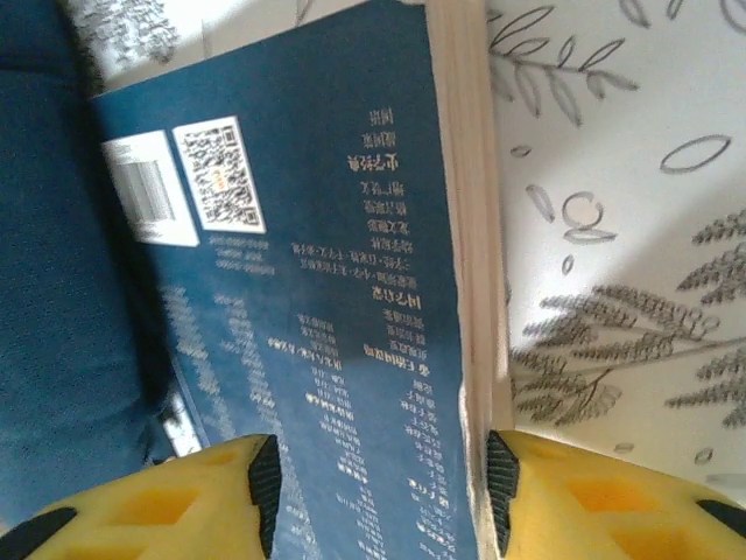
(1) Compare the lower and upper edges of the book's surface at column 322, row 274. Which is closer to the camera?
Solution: upper
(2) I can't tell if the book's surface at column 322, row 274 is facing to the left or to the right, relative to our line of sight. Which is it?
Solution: left
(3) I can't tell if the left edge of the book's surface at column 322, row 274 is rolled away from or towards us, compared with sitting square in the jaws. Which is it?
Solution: away
